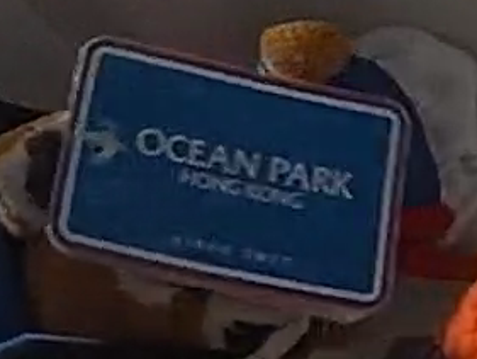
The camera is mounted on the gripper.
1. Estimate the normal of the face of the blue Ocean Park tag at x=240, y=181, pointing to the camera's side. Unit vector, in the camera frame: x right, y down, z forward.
[0.14, -0.23, -0.96]
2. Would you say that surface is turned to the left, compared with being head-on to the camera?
No.
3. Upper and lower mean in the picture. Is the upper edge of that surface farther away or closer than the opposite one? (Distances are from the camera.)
Farther away.
